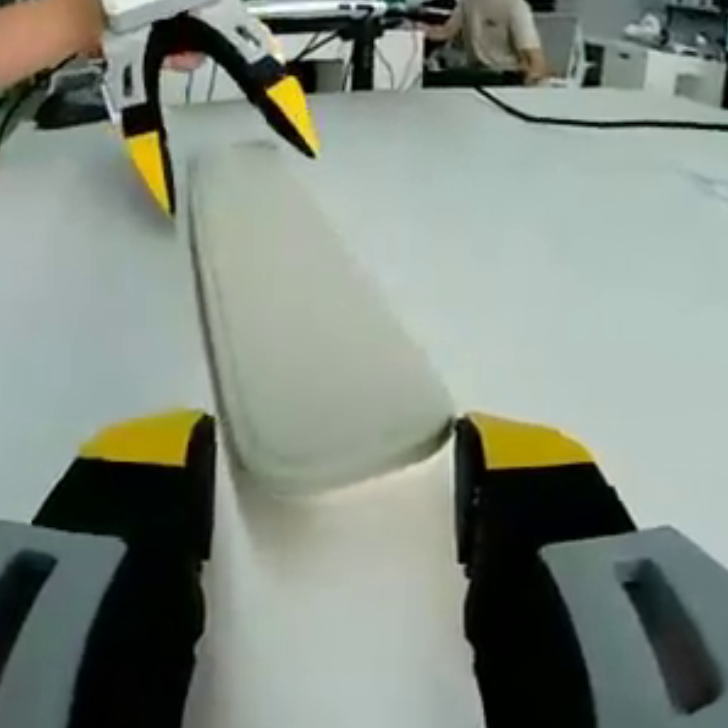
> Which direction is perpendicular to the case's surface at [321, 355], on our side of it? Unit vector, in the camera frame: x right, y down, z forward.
[-0.01, -0.76, -0.65]
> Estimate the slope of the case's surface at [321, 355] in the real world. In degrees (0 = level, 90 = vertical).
3°.
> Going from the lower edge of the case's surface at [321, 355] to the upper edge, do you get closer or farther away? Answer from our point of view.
Farther away.
